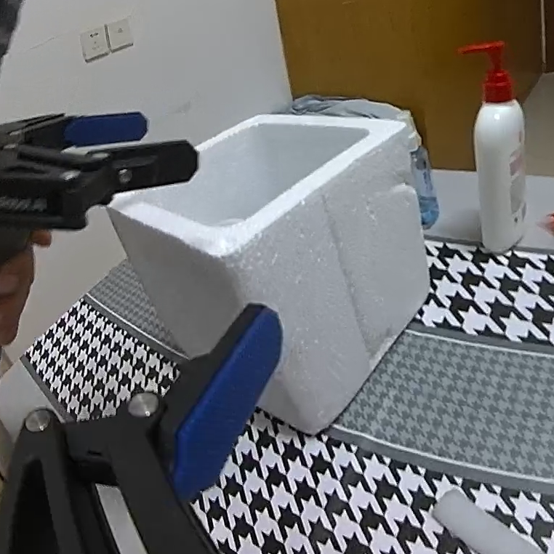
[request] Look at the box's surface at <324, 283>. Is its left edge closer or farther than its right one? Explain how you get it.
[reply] Normal (right, down, forward): x=0.68, y=0.24, z=-0.69
Result: Closer.
